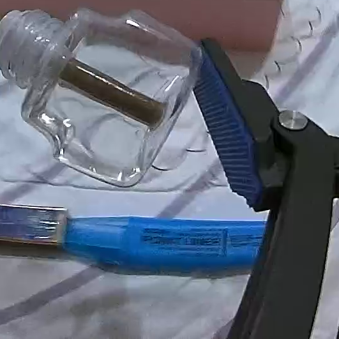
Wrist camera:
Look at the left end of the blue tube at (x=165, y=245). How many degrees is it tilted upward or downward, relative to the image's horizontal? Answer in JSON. {"direction": "up", "degrees": 2}
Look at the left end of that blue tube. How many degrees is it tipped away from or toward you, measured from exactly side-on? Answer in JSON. {"direction": "none", "degrees": 0}
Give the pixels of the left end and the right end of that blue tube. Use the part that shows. (x=65, y=236) and (x=265, y=242)
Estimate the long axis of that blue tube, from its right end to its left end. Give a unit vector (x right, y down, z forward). [-1.00, -0.05, 0.00]
